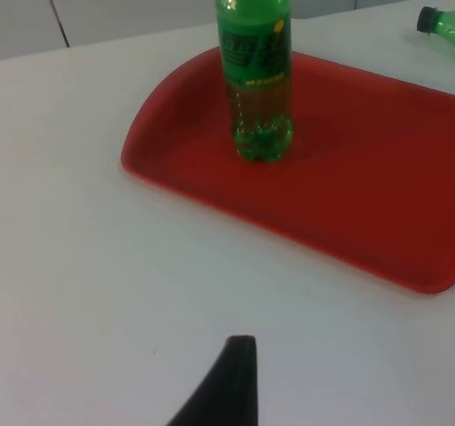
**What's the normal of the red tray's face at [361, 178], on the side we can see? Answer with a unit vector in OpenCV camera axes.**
(-0.09, -0.65, -0.76)

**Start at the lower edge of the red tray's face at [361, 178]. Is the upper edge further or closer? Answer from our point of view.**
further

